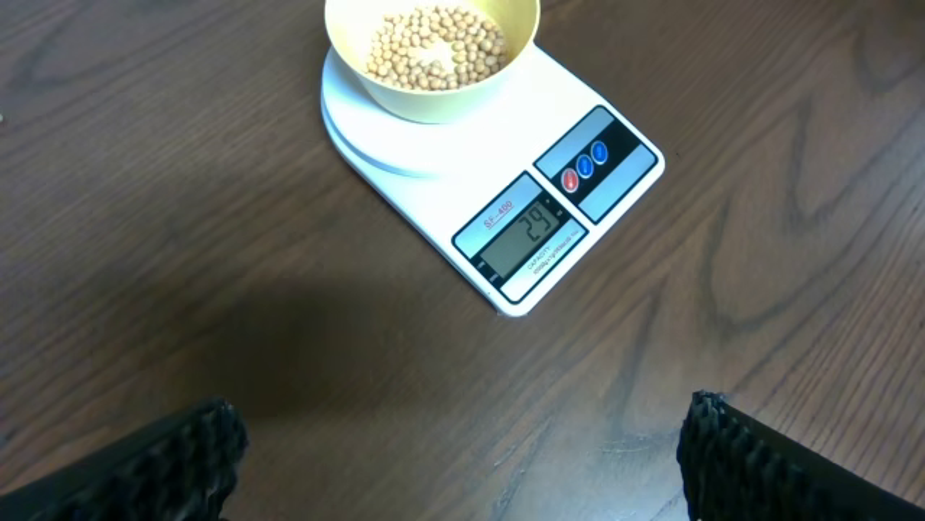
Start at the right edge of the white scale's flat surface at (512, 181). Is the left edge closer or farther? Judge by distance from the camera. closer
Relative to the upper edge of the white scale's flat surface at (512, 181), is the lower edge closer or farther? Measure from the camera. closer
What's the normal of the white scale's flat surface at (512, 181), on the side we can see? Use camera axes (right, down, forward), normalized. [0.10, -0.26, -0.96]
